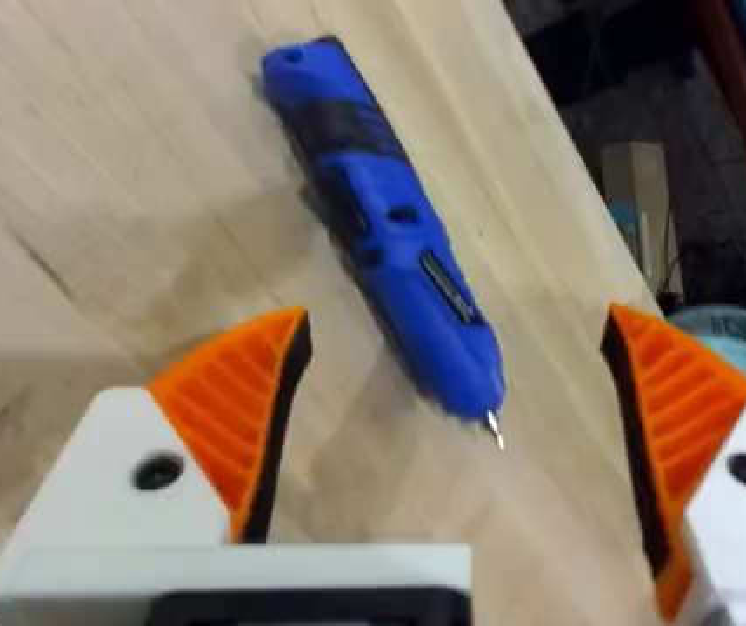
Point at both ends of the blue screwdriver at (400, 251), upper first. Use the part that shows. (289, 42) and (504, 446)
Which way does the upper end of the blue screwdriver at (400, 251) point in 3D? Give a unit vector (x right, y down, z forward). x=-0.47, y=-0.81, z=-0.35
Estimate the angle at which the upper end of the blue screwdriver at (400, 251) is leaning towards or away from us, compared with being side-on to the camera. towards us by 19 deg
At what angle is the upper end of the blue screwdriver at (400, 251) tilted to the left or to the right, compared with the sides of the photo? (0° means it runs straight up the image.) to the left by 28 deg
